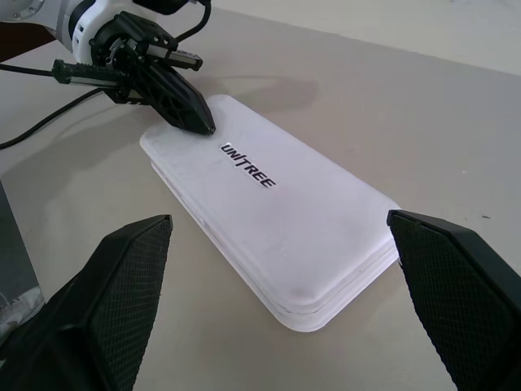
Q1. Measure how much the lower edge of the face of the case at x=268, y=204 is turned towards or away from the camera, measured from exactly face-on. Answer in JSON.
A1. {"direction": "towards", "degrees": 42}

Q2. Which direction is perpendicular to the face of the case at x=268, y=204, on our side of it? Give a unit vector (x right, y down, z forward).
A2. [-0.16, -0.68, -0.71]

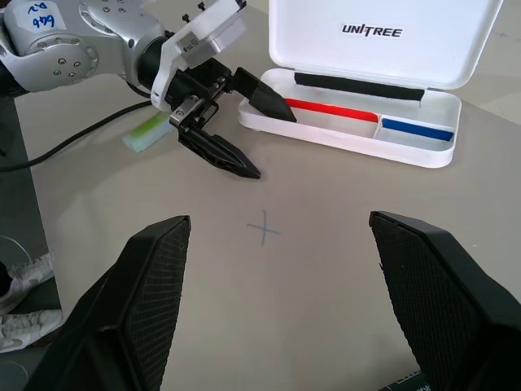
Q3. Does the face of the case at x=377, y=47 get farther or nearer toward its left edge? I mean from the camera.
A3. Farther

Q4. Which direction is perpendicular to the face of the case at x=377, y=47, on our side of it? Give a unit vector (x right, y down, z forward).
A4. [-0.45, 0.60, -0.66]

